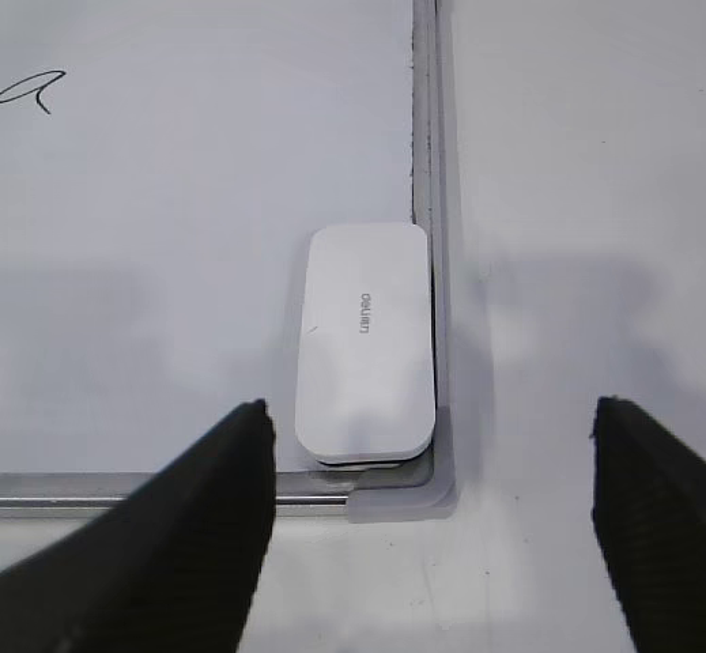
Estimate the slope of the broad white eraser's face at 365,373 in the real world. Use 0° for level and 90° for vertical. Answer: 3 degrees
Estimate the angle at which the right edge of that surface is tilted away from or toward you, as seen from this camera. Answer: Toward by 7 degrees
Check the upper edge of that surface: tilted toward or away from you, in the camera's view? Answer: Away
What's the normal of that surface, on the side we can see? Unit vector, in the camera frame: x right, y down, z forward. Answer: (-0.11, -0.53, -0.84)
